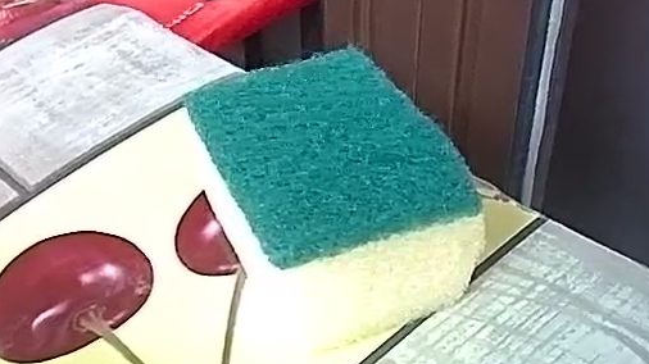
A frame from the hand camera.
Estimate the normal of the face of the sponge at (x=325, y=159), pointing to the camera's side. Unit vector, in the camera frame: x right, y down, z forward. x=-0.08, y=-0.75, z=-0.66
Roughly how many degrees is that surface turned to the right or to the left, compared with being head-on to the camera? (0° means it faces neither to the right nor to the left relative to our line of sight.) 7° to the left
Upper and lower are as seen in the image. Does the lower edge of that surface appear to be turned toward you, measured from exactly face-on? yes
